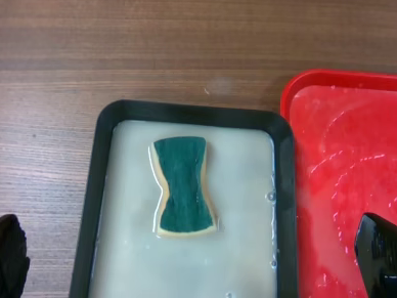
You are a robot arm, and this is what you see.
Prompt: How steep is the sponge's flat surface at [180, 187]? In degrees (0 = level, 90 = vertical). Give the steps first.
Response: Normal (right, down, forward): [0.02, -0.20, -0.98]
Up: [0.05, -0.25, -0.97]
Result: 4°

